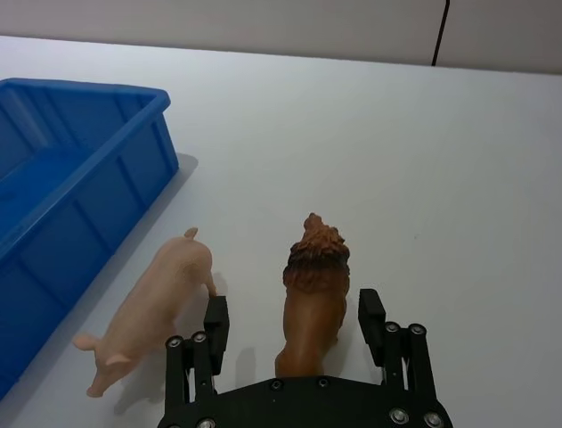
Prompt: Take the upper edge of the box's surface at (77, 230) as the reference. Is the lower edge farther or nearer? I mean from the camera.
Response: farther

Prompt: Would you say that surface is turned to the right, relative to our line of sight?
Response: yes

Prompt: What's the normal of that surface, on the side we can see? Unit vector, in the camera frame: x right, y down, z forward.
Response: [0.96, 0.22, -0.18]

